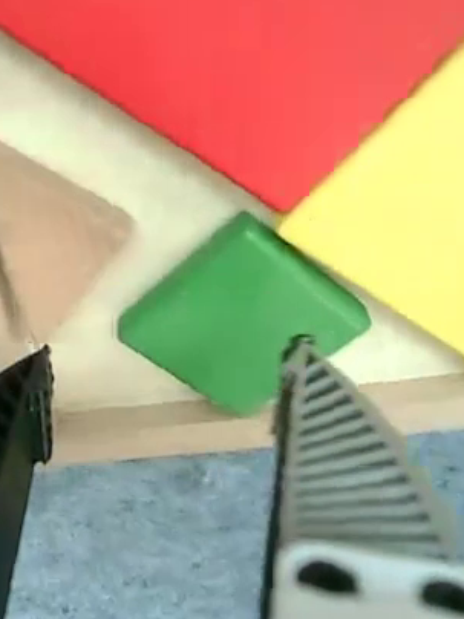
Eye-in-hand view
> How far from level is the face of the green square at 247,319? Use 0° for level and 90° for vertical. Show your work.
Normal (right, down, forward): [0.08, 0.61, -0.79]
Up: [0.09, 0.61, -0.79]
Result: 1 degree.
